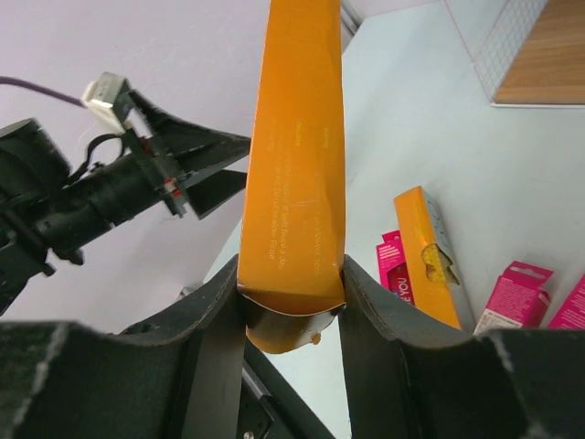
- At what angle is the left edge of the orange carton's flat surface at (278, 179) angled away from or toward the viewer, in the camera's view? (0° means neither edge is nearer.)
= 4 degrees toward
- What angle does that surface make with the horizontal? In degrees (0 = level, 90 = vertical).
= 48 degrees
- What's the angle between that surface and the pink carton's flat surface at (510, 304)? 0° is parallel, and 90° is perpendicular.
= 47 degrees
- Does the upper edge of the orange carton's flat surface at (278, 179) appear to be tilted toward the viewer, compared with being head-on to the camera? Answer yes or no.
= No
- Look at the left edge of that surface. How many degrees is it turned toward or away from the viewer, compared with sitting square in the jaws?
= 7 degrees toward
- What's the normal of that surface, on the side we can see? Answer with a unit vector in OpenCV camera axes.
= x=0.09, y=-0.42, z=-0.90
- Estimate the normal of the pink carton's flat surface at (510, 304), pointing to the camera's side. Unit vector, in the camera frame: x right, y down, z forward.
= x=-0.65, y=-0.45, z=-0.61
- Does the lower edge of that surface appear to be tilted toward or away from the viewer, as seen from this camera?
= Toward
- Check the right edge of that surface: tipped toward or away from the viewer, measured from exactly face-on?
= Toward
